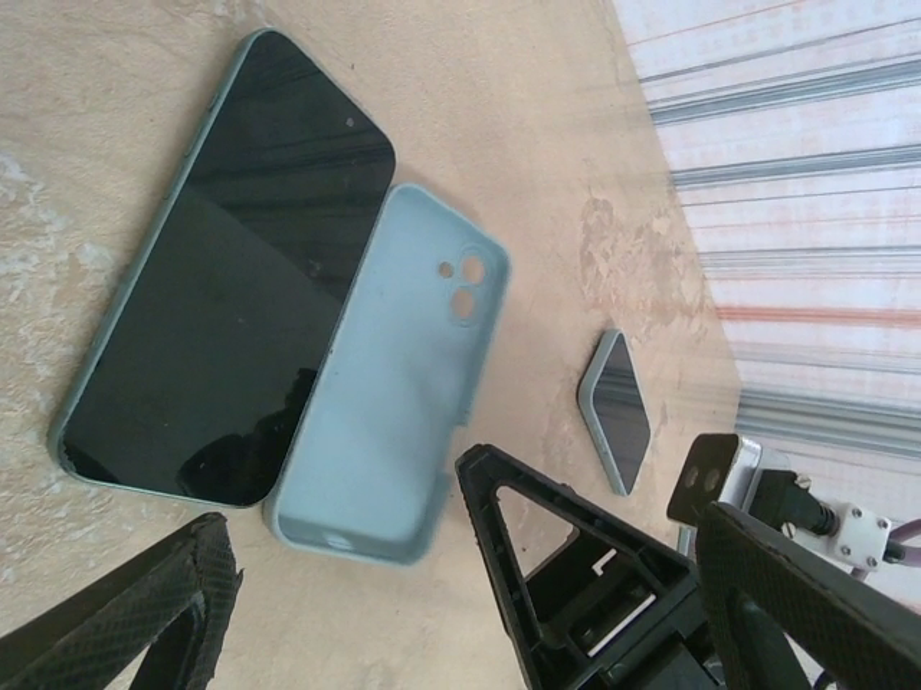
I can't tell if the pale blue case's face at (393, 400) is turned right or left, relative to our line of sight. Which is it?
Right
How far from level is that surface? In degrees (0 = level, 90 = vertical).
1°
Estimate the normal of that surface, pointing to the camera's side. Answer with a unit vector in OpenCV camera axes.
(0.81, 0.09, -0.59)
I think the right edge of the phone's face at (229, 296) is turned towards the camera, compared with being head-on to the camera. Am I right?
Nope
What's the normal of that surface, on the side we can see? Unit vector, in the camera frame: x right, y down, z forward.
(0.80, 0.10, -0.60)
